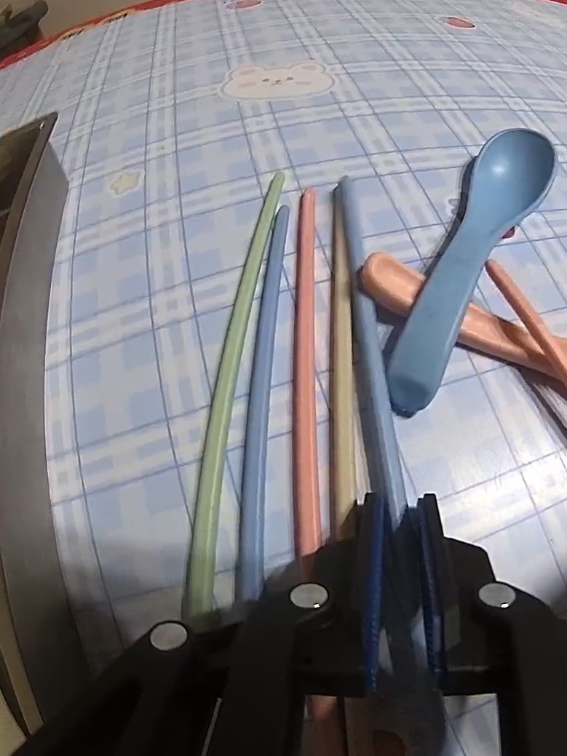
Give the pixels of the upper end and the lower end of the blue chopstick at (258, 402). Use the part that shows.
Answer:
(284, 204) and (251, 601)
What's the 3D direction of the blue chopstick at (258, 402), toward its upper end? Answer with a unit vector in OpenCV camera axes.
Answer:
[0.07, -0.92, 0.39]
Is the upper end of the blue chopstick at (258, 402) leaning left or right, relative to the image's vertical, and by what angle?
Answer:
right by 5 degrees
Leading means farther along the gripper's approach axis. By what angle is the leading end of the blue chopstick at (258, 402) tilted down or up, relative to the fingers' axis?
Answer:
up by 54 degrees
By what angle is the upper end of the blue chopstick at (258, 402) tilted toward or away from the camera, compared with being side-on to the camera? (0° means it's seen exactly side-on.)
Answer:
away from the camera by 24 degrees
